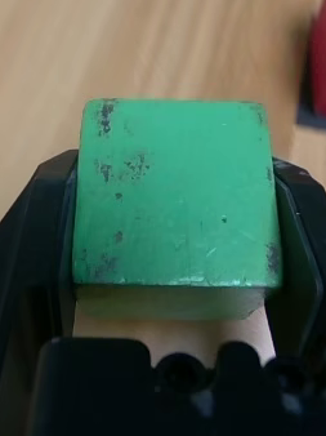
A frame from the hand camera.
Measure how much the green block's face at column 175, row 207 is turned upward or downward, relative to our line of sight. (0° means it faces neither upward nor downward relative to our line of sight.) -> Up by 21°.
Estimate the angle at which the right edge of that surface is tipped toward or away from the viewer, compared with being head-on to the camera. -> Away by 5°.
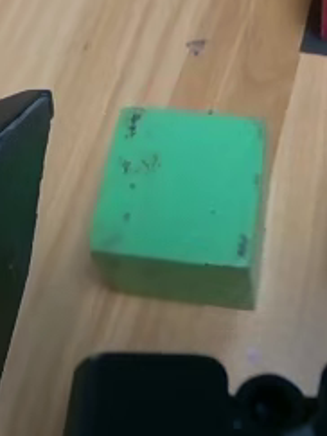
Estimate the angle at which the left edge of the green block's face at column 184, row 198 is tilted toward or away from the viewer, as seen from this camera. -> Away by 8°.
